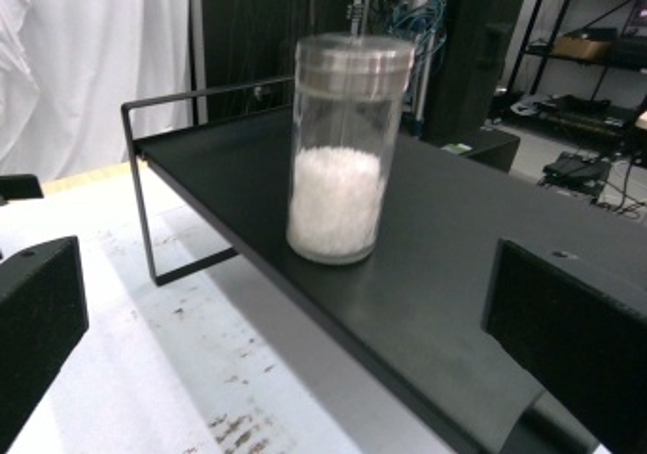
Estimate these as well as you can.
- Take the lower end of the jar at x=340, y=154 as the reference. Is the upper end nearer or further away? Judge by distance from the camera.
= Nearer
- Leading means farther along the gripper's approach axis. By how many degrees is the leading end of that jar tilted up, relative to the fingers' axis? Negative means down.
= -74
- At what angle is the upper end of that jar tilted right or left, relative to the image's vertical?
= 7 deg right
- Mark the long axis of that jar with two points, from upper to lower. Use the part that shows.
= x=354, y=35 and x=326, y=263
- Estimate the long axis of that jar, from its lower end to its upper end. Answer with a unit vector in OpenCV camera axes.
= x=0.09, y=-0.83, z=-0.55
